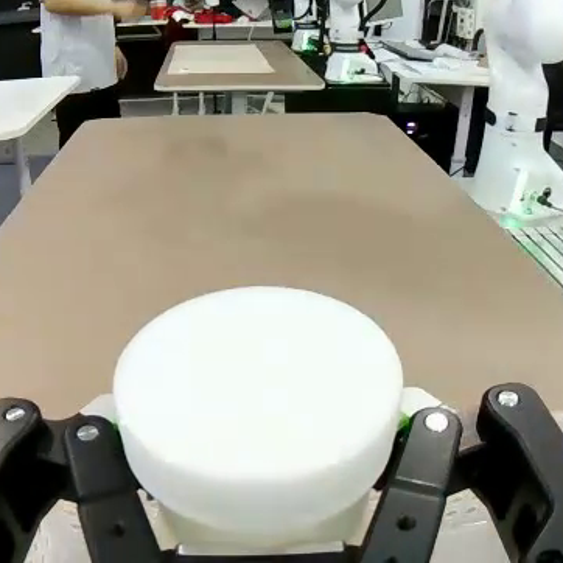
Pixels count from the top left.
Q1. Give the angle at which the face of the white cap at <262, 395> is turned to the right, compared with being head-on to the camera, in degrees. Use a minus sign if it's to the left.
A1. -2

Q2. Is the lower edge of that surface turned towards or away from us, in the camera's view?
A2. towards

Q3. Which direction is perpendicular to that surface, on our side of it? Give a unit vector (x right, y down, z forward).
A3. [-0.01, -0.81, -0.59]

